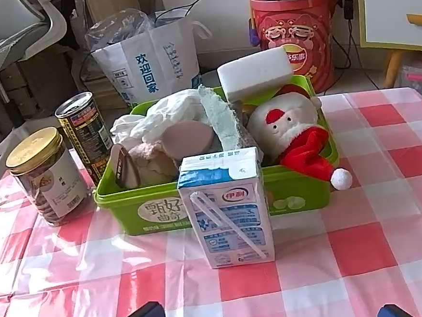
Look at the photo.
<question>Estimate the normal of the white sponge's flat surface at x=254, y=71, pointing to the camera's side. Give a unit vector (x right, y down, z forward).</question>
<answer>(-0.11, 0.00, -0.99)</answer>
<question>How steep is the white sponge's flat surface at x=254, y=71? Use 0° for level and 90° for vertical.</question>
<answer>54°</answer>
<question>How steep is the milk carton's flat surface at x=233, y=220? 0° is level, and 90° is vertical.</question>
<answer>89°</answer>
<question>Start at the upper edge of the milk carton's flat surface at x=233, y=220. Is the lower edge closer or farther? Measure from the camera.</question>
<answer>farther</answer>
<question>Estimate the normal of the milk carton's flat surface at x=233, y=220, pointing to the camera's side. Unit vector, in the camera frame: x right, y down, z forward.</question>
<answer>(-0.04, 0.58, -0.82)</answer>
